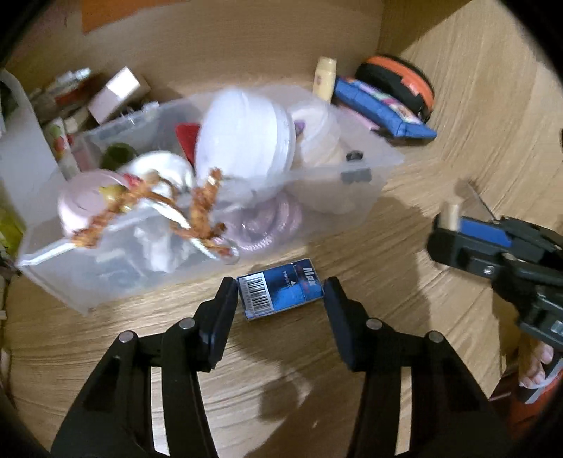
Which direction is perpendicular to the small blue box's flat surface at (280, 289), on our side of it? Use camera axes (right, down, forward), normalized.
[0.05, -0.55, -0.83]
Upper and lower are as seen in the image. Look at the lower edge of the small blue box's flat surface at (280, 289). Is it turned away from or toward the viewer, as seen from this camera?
toward the viewer
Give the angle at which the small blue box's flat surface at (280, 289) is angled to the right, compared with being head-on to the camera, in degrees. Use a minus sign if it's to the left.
2
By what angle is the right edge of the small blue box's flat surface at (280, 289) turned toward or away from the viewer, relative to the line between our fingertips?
2° away from the viewer
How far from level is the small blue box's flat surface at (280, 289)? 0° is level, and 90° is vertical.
5°
